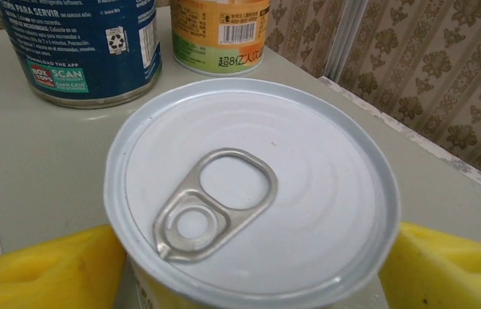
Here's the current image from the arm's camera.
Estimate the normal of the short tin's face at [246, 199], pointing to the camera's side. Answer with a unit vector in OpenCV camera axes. x=0.08, y=-0.64, z=-0.76
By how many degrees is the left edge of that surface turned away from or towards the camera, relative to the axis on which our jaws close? towards by 6°
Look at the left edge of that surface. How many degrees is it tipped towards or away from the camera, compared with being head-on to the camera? towards by 7°
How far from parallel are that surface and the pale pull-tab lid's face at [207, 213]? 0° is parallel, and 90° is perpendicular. 3°
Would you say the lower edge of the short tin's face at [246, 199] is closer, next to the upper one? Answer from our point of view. yes
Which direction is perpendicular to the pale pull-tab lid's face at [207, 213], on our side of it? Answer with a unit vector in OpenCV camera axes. x=0.13, y=-0.67, z=-0.73
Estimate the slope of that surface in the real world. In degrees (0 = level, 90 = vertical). 2°
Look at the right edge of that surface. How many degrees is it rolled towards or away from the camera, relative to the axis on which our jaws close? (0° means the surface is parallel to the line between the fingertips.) away by 9°
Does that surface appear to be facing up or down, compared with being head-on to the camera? up
